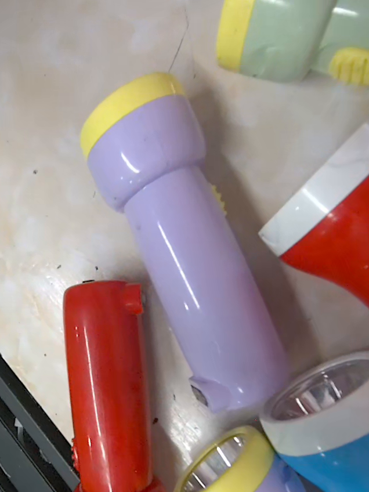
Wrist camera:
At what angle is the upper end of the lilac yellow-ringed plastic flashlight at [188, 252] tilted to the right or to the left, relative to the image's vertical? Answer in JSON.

{"direction": "left", "degrees": 24}

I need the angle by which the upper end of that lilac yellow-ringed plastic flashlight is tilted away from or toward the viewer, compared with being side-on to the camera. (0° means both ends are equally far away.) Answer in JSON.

{"direction": "away", "degrees": 2}

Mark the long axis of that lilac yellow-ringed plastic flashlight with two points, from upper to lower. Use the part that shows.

[116, 89] and [254, 405]

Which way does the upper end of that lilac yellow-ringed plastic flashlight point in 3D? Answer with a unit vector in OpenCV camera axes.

(-0.44, -0.90, 0.05)

